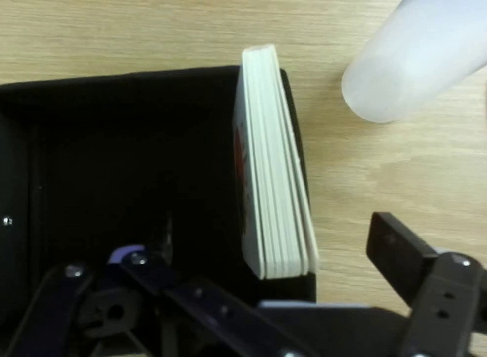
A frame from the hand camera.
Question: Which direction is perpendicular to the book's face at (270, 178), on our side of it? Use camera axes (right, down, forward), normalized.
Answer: [0.05, -0.10, -0.99]

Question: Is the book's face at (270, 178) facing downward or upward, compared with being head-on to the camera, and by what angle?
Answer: 6 degrees upward

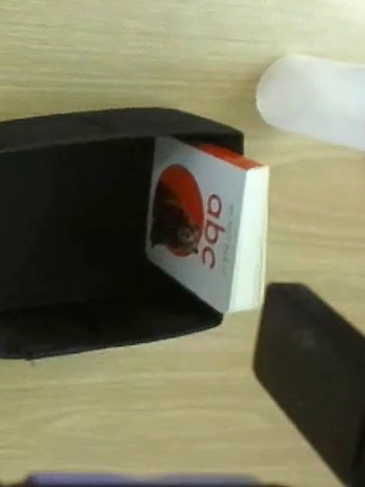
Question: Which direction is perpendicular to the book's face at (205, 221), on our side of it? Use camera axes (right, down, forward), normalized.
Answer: [-0.87, 0.10, -0.49]

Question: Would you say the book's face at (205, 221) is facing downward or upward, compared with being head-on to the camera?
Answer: downward

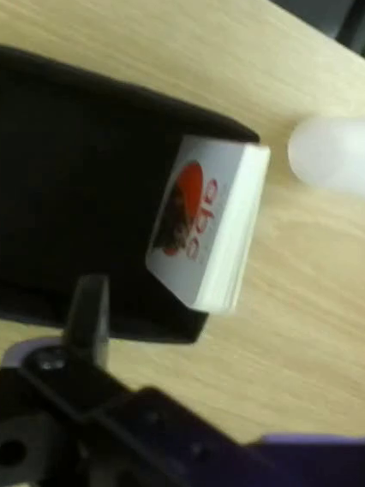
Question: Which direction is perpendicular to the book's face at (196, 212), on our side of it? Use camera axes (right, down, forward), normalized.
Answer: [-0.91, -0.23, -0.35]

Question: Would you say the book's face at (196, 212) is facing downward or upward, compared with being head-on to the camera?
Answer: upward

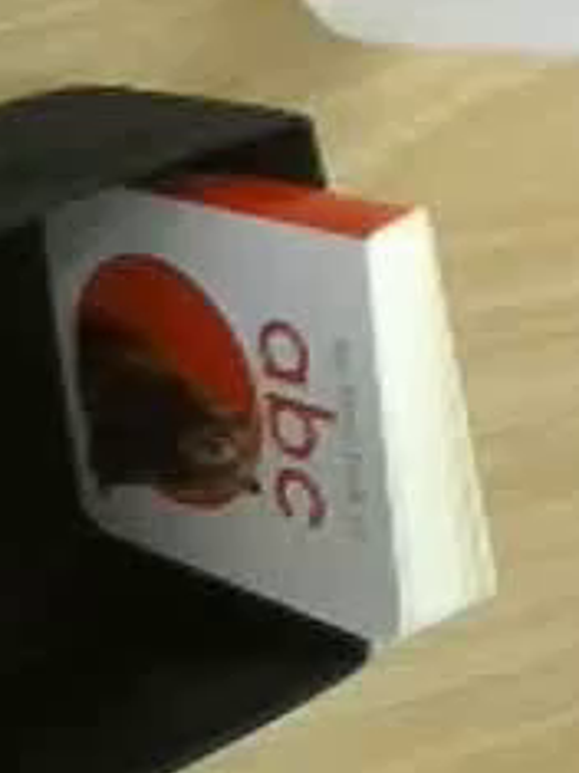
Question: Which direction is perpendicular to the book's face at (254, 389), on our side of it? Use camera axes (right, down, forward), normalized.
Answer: [-0.76, 0.34, -0.55]

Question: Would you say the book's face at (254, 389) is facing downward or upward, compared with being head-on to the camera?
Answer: downward

